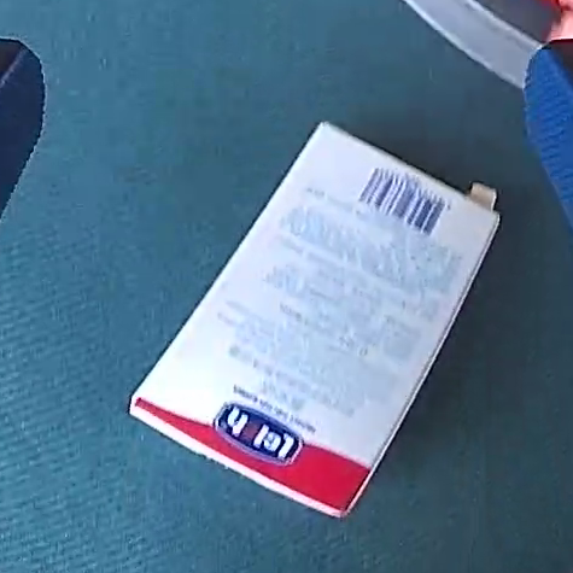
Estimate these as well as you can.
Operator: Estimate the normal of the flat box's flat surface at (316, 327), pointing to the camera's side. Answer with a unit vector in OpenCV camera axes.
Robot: [0.12, -0.18, -0.98]
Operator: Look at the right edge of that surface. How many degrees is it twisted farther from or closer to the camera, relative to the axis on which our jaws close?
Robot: 6 degrees farther from the camera
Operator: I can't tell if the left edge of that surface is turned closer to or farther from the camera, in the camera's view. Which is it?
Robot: Closer to the camera
